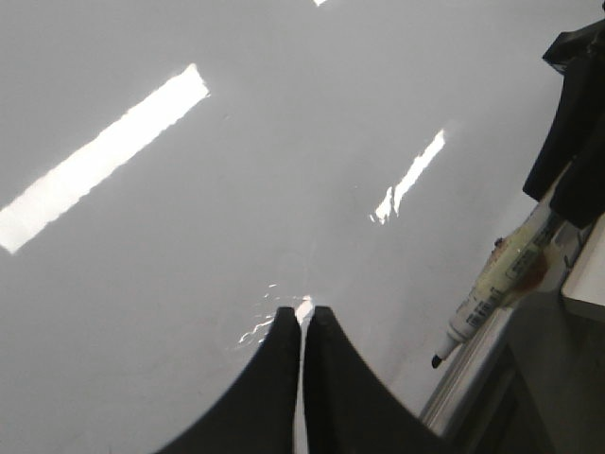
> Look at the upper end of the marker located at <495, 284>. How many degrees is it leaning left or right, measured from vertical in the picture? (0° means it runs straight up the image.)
right by 37°
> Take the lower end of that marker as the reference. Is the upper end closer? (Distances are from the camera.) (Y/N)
Y
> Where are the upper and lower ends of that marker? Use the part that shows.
<561, 198> and <432, 366>
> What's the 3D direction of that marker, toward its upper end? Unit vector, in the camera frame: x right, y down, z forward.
(0.51, -0.82, -0.27)
